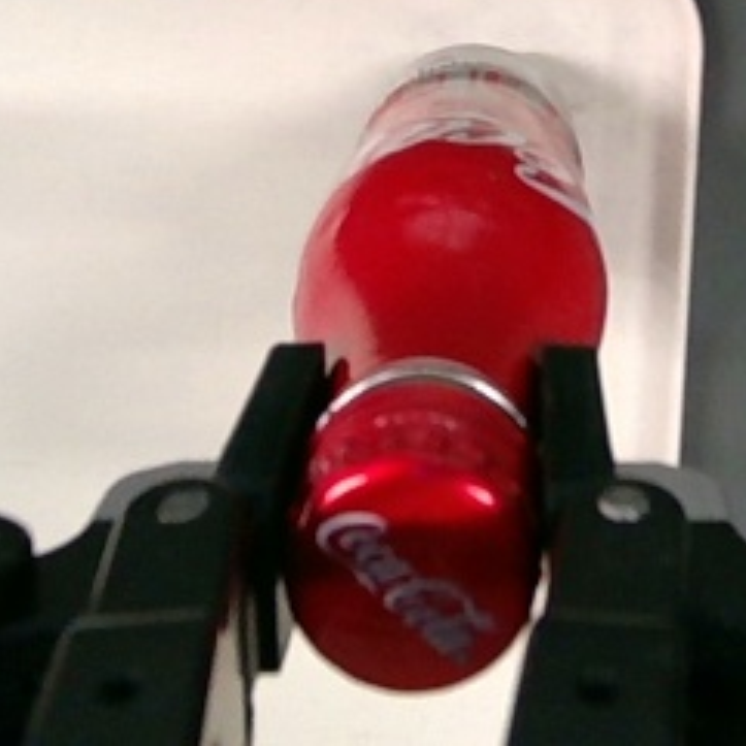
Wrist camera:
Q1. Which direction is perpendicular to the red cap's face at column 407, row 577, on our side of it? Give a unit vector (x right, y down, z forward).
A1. (-0.10, 0.49, -0.87)

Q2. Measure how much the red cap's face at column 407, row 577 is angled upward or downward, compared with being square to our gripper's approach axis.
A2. down by 5 deg

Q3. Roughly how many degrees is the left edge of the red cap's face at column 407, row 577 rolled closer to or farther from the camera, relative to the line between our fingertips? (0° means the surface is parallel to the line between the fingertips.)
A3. farther by 1 deg

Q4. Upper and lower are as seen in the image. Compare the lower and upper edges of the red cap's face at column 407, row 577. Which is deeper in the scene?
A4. lower

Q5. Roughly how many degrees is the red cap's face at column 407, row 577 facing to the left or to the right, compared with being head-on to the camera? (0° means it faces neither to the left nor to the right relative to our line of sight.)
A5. left by 5 deg

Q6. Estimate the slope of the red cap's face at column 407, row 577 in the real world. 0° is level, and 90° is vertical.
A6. 12 deg

